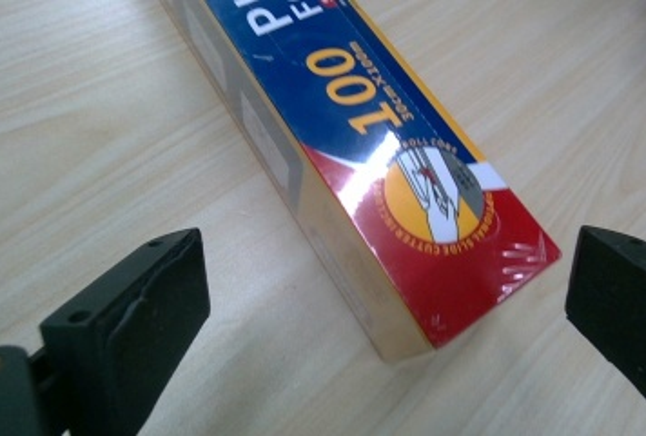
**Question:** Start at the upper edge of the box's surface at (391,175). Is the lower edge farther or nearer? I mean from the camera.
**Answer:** Nearer

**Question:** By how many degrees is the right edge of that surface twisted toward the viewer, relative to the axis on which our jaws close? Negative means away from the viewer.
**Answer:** -7

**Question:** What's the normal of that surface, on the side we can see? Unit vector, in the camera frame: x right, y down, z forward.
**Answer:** [0.06, -0.37, -0.93]

